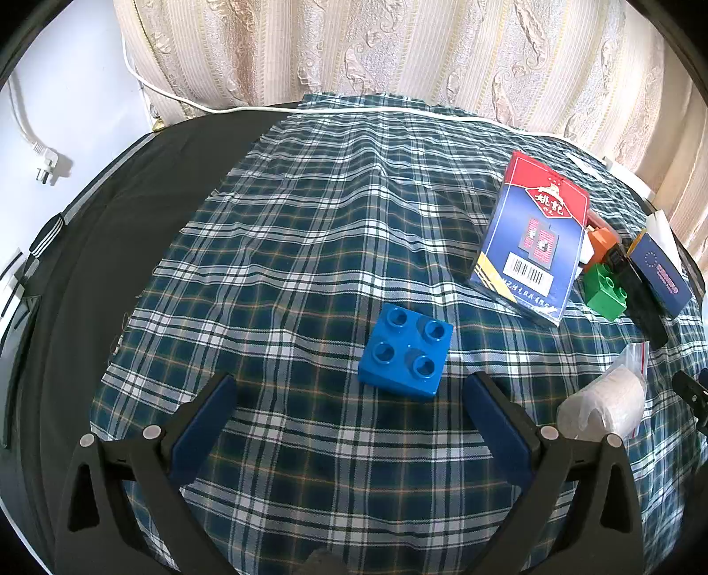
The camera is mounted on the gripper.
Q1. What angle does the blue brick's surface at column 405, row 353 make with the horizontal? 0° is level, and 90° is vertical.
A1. 9 degrees

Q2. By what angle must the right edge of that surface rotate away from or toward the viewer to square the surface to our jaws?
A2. turn it 2 degrees away from the viewer

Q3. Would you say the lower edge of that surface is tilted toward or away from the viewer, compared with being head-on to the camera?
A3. toward

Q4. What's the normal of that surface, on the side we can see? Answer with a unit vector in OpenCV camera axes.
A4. x=-0.01, y=-0.48, z=-0.88

